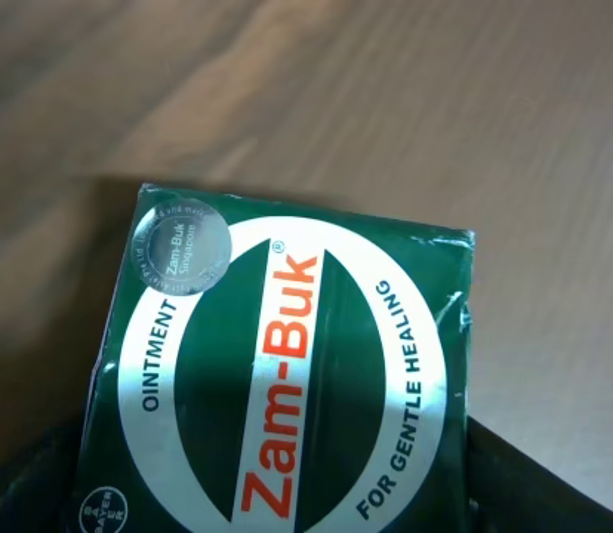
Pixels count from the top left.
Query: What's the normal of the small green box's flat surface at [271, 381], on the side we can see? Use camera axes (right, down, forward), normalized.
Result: (0.14, -0.25, -0.96)
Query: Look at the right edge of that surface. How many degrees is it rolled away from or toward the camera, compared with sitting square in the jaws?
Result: 2° away
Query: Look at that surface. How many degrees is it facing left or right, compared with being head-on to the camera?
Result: 4° right
